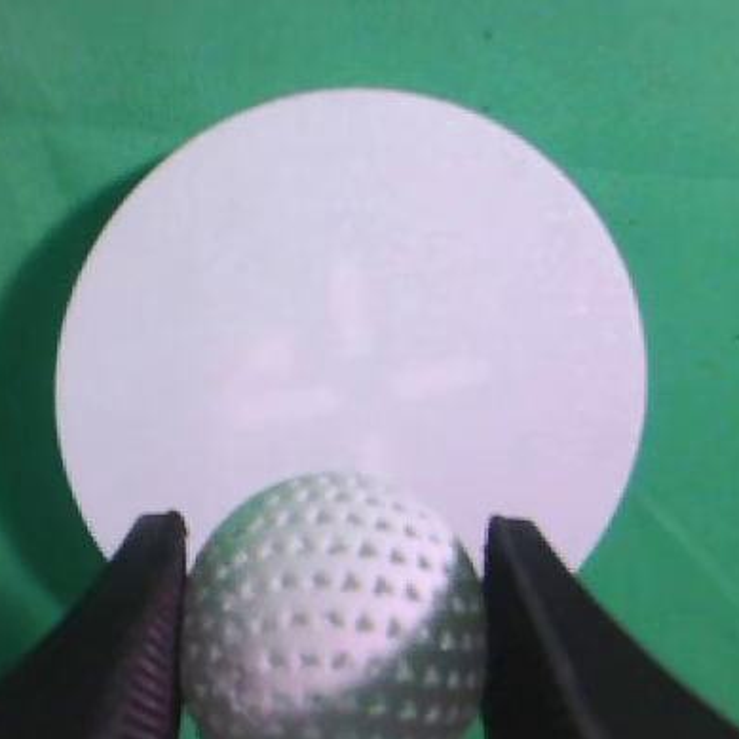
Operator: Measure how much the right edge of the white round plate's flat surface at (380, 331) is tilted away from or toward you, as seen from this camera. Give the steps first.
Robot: Normal (right, down, forward): x=0.14, y=0.09, z=-0.99
Result: away by 9 degrees
